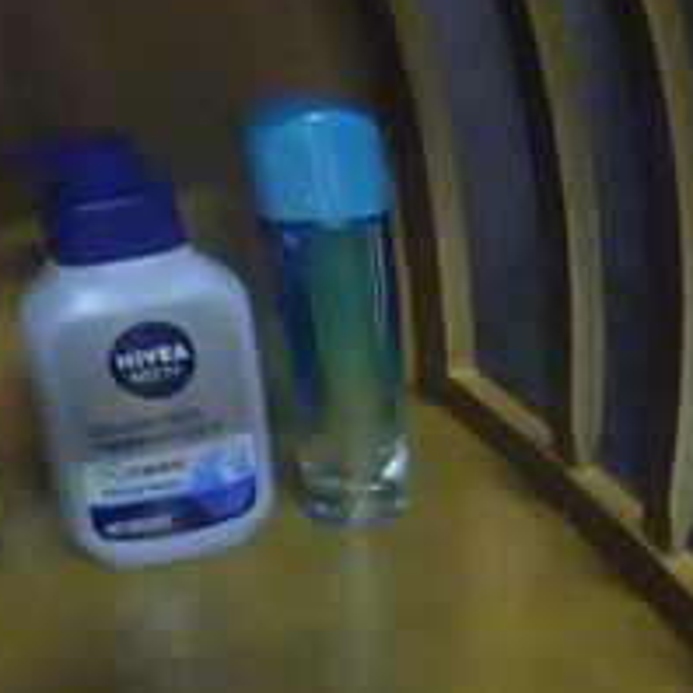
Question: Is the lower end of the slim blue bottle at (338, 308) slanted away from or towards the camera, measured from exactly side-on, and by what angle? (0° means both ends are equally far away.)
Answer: away by 25°

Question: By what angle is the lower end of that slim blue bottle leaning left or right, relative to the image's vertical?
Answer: right by 8°

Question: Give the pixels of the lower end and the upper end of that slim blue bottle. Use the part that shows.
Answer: (355, 524) and (298, 96)

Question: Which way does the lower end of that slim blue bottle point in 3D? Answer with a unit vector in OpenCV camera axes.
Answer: [0.04, 0.90, 0.44]

